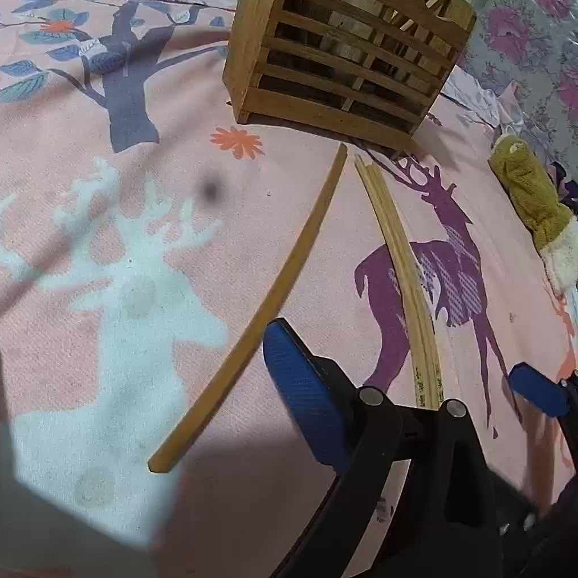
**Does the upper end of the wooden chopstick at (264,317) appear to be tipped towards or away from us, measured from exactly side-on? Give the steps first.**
Ends: upper (345,145); lower (153,472)
Axis, lower to upper (right, down, forward): x=0.37, y=-0.70, z=0.61
Result: Away.

